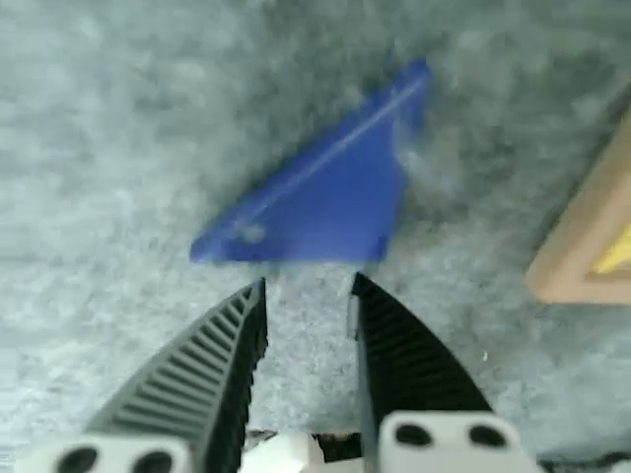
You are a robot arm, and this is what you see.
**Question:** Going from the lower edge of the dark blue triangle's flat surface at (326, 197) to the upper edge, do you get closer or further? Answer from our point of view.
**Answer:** Closer

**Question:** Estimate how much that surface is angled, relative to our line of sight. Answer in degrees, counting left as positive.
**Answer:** -10

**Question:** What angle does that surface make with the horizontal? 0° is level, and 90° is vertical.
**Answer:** 2 degrees

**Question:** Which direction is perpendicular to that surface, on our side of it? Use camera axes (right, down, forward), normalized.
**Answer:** [0.12, 0.64, -0.76]

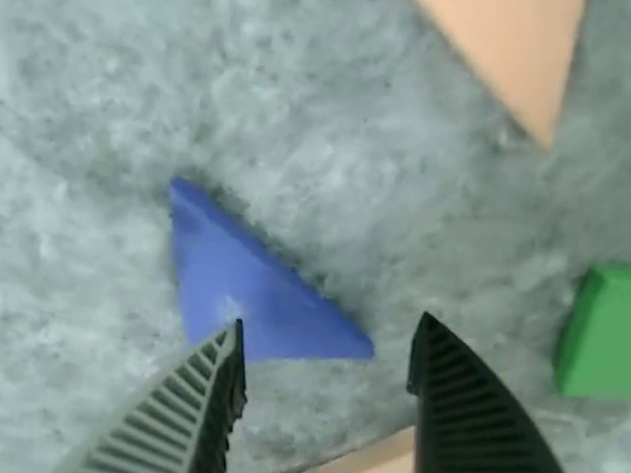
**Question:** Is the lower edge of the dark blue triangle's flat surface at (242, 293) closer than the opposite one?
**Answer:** No

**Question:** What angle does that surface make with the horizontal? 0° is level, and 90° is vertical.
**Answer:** 3 degrees

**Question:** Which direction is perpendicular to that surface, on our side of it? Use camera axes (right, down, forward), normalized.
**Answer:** [0.02, 0.40, -0.91]

